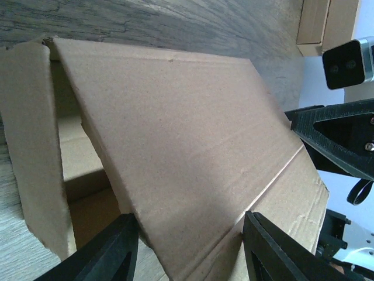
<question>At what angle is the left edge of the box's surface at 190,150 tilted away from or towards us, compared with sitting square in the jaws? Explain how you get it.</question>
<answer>Normal (right, down, forward): x=0.63, y=-0.42, z=-0.65
Line between the fingertips: x=1.00, y=-0.01, z=-0.02
Result: 41° towards us.</answer>
